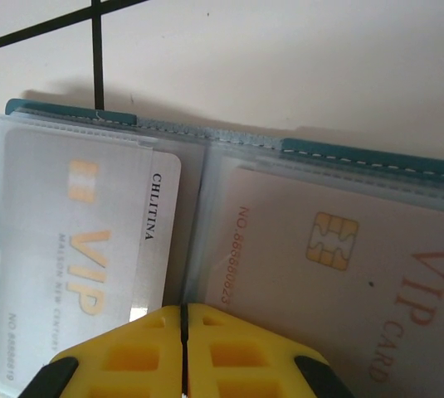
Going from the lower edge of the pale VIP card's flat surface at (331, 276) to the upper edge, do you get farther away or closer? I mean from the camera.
closer
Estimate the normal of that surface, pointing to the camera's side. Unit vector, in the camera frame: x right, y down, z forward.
(-0.31, 0.10, -0.94)
